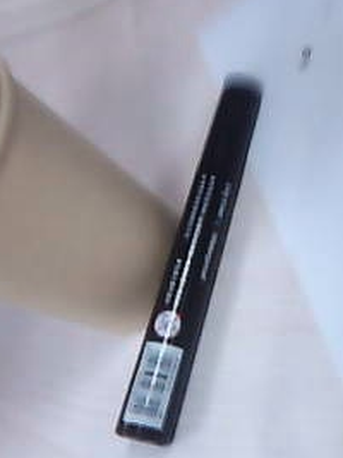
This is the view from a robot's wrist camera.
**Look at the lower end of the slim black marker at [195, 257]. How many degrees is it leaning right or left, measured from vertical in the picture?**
Left by 16 degrees.

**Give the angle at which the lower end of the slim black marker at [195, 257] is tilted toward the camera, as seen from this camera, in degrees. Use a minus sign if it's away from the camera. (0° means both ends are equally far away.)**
21

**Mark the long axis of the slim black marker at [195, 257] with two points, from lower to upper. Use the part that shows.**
[141, 439] and [247, 79]

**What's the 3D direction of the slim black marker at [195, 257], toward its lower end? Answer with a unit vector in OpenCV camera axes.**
(-0.27, 0.89, -0.37)

